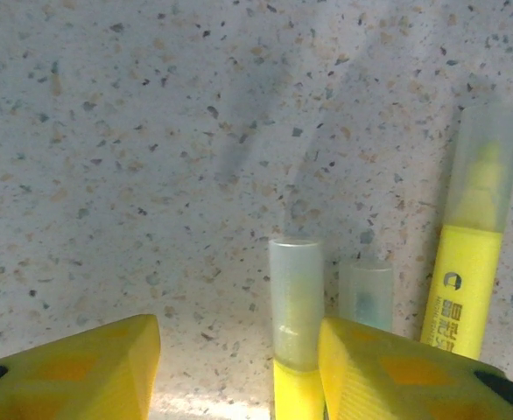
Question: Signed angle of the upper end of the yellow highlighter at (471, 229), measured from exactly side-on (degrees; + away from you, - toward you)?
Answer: 3

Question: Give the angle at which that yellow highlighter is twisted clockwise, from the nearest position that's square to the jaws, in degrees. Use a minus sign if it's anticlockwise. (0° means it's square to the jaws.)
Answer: 12

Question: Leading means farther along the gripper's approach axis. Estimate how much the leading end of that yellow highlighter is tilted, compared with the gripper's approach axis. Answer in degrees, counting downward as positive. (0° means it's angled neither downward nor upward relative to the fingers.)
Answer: -63

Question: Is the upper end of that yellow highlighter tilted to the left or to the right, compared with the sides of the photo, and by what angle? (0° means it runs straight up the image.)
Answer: 11 degrees to the right

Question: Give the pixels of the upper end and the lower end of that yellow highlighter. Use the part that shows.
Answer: (495, 103) and (448, 350)

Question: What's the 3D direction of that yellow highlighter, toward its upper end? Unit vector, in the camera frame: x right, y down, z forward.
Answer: x=0.18, y=-0.98, z=0.00

